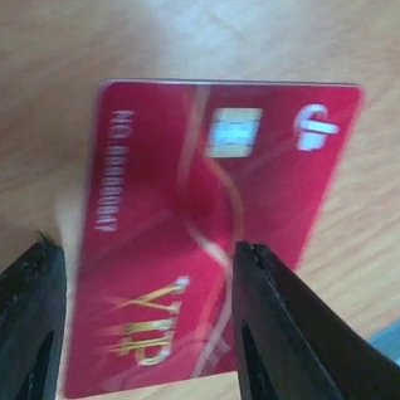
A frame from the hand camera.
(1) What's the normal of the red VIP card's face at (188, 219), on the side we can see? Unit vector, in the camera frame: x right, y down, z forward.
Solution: x=0.35, y=0.62, z=-0.70
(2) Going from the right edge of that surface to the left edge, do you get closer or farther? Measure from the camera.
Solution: Closer
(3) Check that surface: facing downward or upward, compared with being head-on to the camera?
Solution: Down
